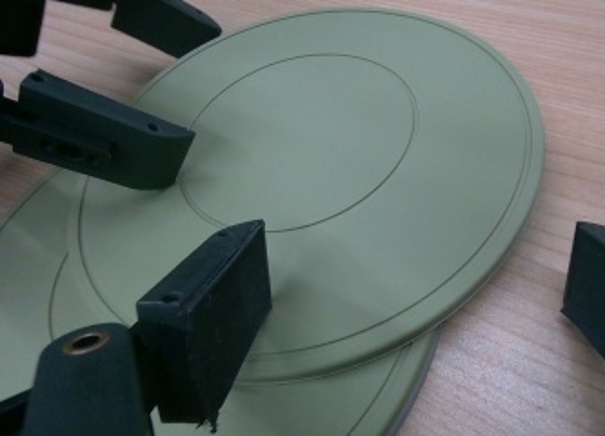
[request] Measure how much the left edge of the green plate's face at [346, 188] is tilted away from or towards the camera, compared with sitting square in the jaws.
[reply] away by 9 deg
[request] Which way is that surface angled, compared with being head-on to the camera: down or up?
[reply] up
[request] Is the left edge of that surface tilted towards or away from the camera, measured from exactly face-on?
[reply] away
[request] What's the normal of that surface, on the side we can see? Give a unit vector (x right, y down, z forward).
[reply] (-0.32, -0.54, -0.78)
